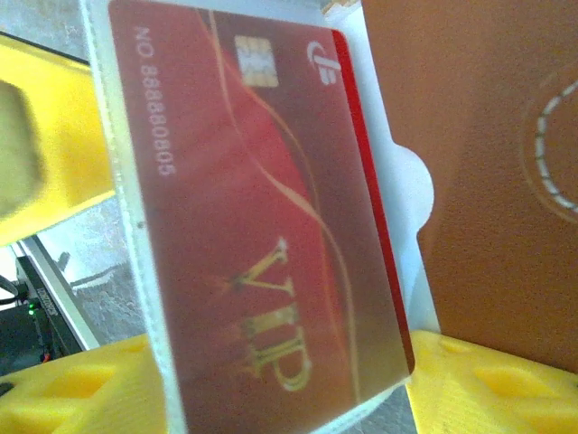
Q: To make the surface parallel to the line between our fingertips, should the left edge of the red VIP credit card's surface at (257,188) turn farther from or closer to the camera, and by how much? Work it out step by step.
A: Normal (right, down, forward): [0.51, -0.09, -0.85]
Line between the fingertips: [1.00, 0.00, -0.01]
Result: Turn it 31° farther from the camera
